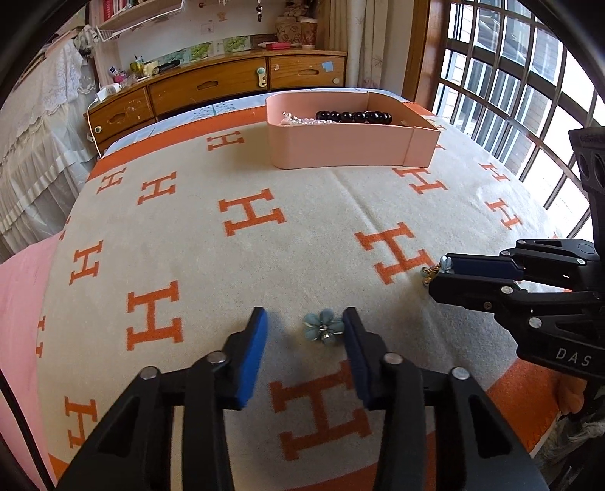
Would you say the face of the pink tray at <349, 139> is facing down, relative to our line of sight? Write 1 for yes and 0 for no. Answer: 1
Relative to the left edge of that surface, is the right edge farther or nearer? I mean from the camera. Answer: Farther.
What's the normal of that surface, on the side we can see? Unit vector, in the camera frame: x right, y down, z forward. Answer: (0.14, 0.78, -0.61)
